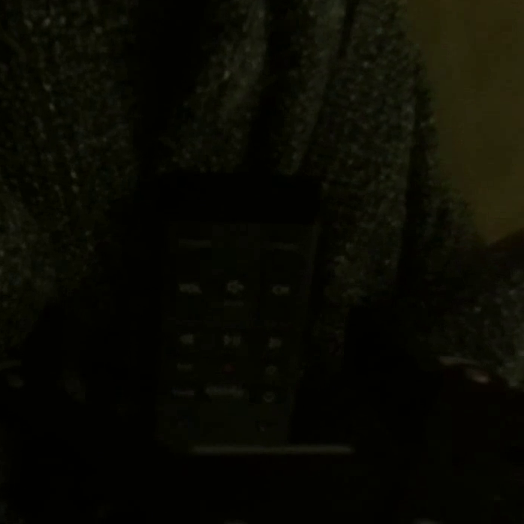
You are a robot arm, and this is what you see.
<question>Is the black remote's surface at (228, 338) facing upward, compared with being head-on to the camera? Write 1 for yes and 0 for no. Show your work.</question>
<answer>Normal (right, down, forward): x=0.27, y=0.21, z=-0.94
Result: 0</answer>
